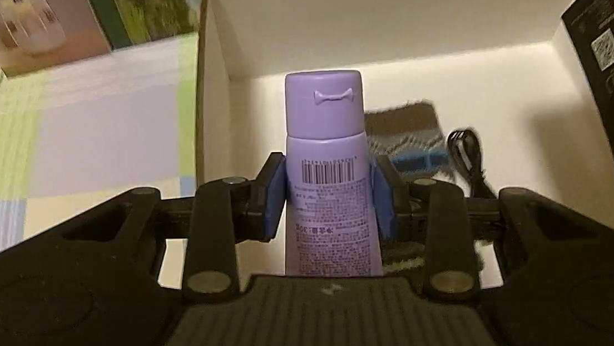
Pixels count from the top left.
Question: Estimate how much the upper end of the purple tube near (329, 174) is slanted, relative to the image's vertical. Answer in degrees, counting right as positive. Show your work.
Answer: Ends: upper (327, 70); lower (331, 277)
Result: -1

